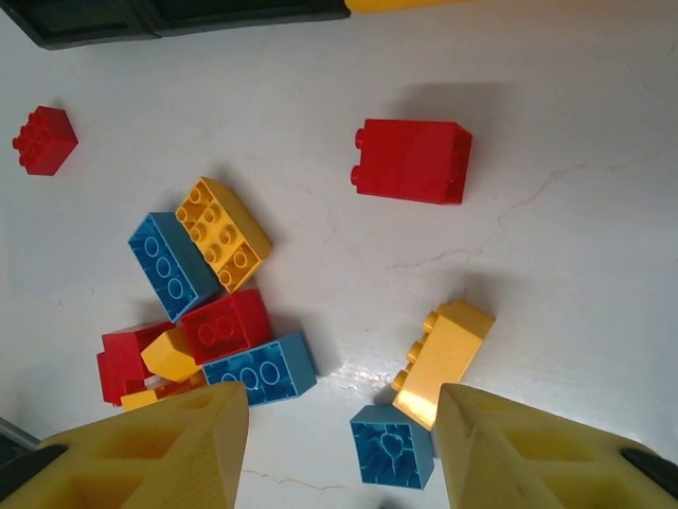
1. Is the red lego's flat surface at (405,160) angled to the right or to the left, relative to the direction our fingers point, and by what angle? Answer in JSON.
{"direction": "left", "degrees": 30}
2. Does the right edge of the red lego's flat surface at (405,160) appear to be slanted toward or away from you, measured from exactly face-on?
Toward
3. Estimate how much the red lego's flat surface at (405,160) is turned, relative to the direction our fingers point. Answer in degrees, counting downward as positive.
-20
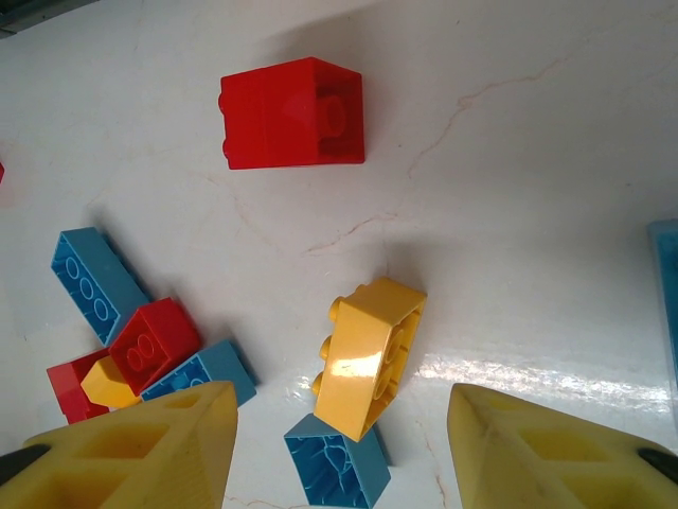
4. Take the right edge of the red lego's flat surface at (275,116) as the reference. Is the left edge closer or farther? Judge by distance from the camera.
Farther
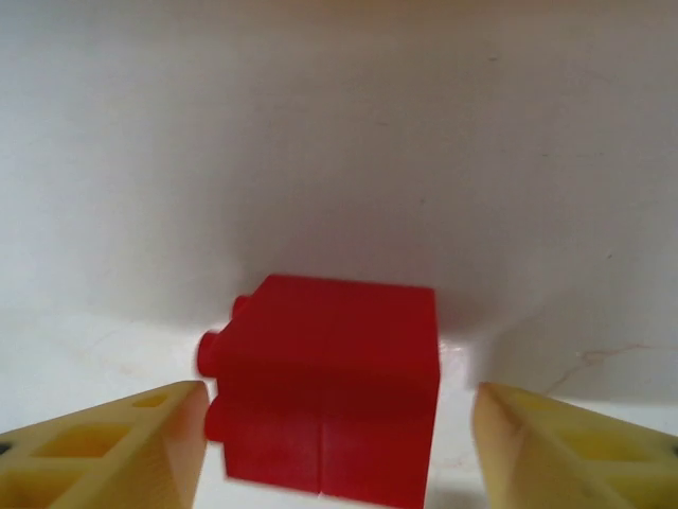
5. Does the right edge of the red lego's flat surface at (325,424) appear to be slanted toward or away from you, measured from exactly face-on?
Toward
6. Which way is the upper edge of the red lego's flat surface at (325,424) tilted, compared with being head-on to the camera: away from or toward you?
Toward
